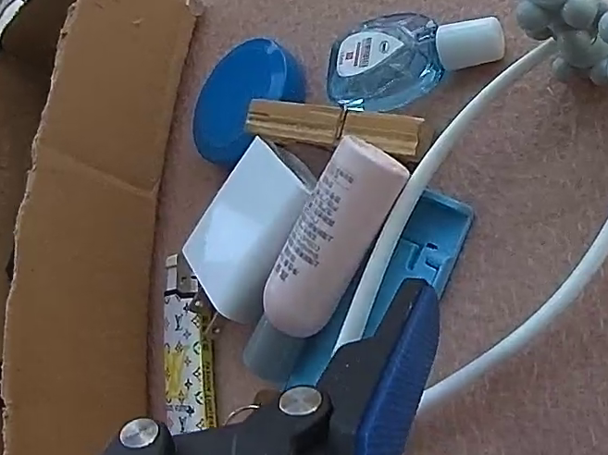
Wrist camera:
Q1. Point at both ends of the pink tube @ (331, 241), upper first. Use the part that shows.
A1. (381, 149) and (284, 335)

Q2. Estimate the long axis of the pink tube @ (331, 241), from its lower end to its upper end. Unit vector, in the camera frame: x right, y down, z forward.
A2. (0.45, -0.85, -0.29)

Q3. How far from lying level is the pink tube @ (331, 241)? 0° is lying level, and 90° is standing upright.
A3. 7 degrees.

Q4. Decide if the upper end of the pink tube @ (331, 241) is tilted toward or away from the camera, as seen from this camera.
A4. Toward the camera.

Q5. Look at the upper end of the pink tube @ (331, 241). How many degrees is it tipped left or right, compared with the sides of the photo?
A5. 27 degrees right.

